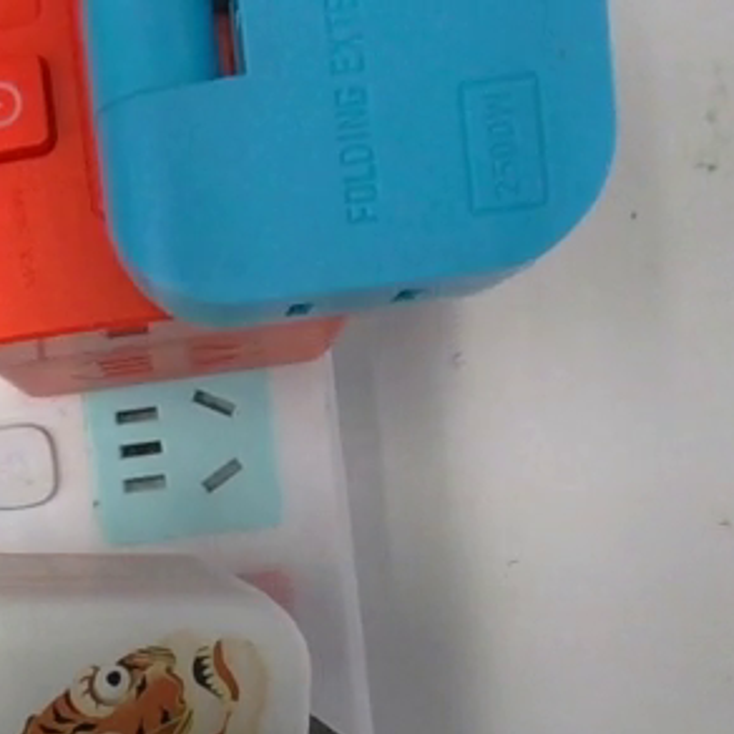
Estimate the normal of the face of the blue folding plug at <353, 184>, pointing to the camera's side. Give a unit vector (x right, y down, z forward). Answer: (0.17, -0.06, -0.98)
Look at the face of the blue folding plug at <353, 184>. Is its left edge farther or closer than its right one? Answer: Closer.
